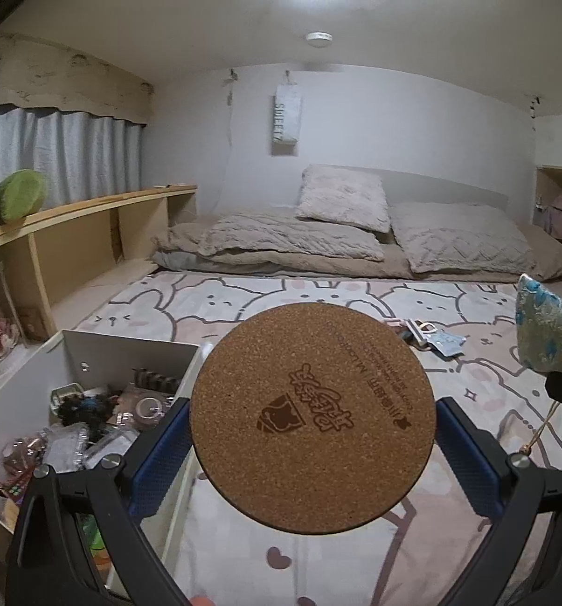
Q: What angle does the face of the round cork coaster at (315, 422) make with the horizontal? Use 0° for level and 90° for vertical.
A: 25 degrees
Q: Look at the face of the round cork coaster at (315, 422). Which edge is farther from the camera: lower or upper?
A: the upper edge
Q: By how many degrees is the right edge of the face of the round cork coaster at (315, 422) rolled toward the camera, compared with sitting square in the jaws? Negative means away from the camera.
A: -1
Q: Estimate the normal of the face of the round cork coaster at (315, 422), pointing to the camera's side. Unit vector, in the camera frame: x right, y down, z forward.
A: (-0.06, -0.66, -0.75)
